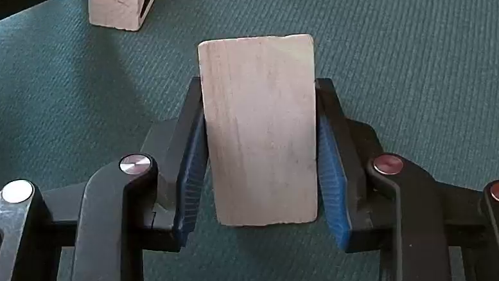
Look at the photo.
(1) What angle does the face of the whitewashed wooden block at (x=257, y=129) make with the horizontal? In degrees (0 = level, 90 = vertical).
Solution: 44°
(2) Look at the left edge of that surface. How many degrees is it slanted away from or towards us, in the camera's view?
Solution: Away by 5°
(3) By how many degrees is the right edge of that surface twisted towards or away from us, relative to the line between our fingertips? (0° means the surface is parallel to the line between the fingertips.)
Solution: Towards by 5°
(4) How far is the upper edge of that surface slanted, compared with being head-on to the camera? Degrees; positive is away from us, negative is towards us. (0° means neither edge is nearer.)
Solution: -23
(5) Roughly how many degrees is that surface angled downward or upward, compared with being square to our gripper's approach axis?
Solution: Up by 12°
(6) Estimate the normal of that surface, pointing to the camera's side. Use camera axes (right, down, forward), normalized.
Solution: [-0.10, 0.42, -0.90]
